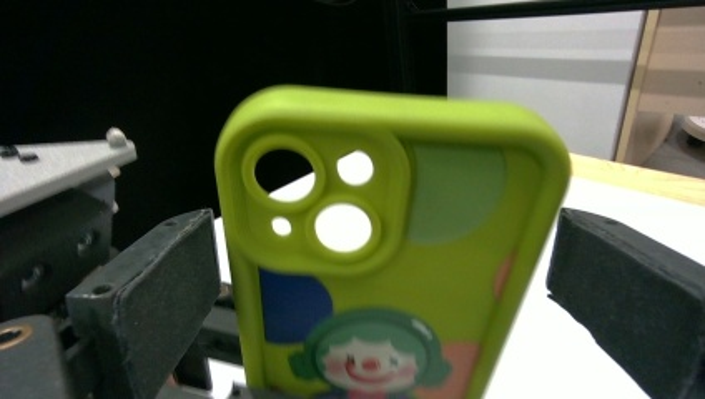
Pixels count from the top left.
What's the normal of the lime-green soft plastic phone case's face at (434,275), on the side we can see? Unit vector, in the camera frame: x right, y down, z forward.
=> [-0.06, 0.47, -0.88]
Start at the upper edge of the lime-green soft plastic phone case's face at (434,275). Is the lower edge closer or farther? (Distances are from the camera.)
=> farther
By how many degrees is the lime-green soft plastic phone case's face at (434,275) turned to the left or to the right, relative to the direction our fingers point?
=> 4° to the left
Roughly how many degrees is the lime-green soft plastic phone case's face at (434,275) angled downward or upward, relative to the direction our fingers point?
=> 10° downward
